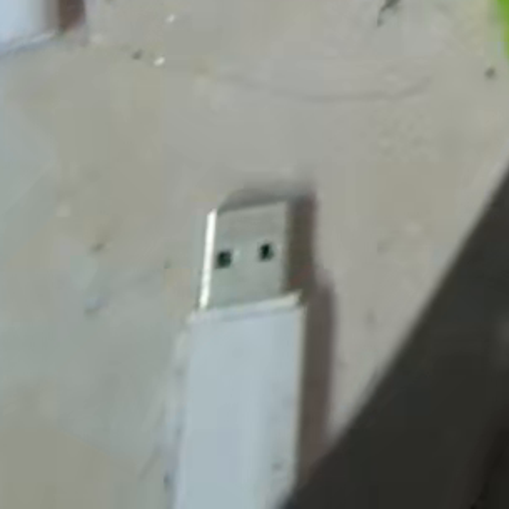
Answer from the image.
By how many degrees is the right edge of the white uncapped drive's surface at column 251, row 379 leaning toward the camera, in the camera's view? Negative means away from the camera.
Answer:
7
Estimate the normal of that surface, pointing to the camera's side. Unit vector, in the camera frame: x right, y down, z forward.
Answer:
(-0.12, -0.01, -0.99)
